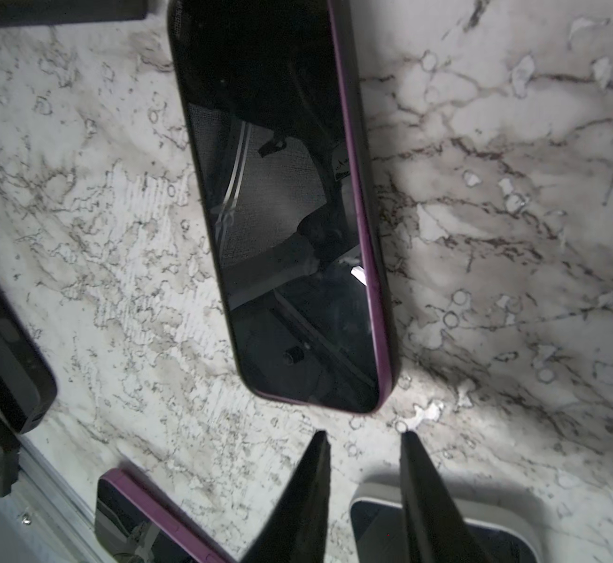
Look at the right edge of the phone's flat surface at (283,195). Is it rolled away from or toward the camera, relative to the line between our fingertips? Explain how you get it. Normal (right, down, forward): x=-0.54, y=0.22, z=-0.81
Line between the fingertips: x=0.98, y=0.00, z=-0.18
Result: toward the camera
